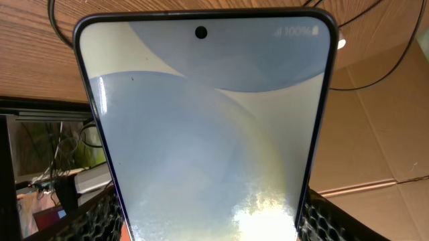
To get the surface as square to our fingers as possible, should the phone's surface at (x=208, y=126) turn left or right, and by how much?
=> turn it 1° right
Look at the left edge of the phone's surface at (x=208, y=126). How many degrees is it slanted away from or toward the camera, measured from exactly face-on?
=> 3° away from the camera
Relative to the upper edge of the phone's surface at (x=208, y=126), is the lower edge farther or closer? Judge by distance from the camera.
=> farther
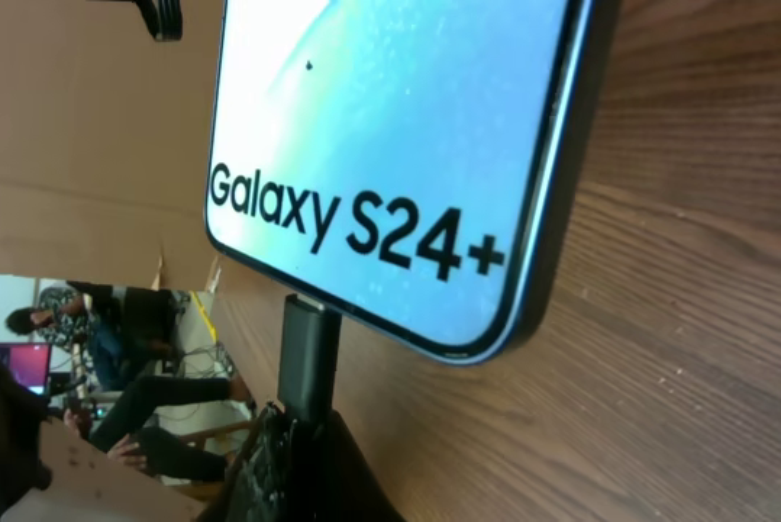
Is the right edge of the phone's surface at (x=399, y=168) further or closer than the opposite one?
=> closer
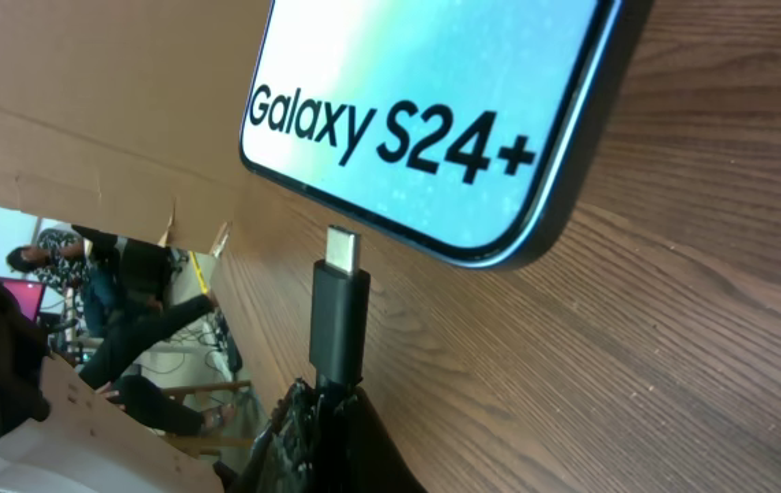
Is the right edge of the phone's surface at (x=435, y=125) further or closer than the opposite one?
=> closer
